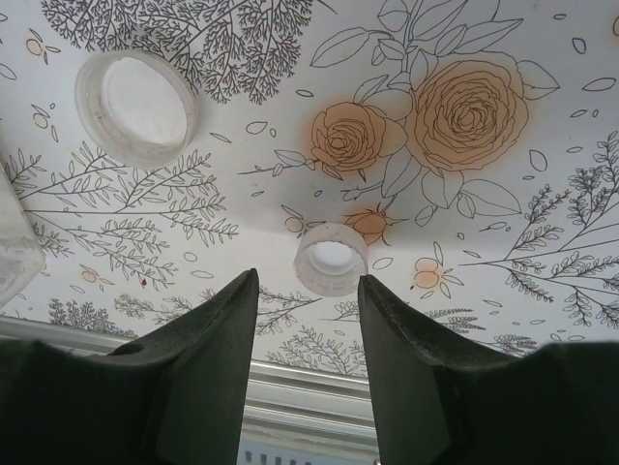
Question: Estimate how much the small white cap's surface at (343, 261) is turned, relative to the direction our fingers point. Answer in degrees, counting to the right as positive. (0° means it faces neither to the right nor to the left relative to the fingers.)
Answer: 2

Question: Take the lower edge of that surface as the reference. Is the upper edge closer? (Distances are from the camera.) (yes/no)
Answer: yes

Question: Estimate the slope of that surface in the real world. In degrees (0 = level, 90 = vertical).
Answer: 17 degrees

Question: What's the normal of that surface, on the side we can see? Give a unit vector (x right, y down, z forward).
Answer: [0.03, 0.33, -0.94]

